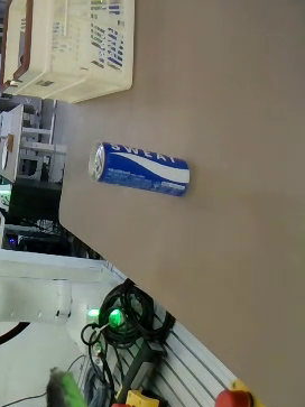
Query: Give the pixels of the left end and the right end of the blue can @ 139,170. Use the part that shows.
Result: 89,160 and 190,182
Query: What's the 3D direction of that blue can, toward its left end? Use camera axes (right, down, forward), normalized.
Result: x=-0.89, y=-0.16, z=-0.43
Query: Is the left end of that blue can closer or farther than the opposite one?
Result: Closer.
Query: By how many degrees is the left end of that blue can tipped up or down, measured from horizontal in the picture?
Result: Up by 12°.
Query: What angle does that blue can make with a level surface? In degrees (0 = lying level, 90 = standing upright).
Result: 86°.
